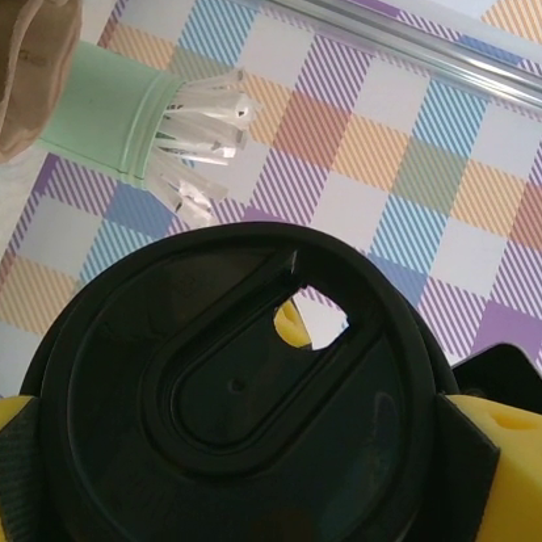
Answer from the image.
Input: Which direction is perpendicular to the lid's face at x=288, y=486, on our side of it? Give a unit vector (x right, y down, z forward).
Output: (0.07, -0.53, -0.84)
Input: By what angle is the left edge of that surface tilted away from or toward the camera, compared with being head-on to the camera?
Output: toward the camera by 6°
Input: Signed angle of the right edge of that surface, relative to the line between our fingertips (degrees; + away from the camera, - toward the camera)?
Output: 1
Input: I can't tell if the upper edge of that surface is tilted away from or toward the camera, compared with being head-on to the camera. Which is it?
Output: away from the camera
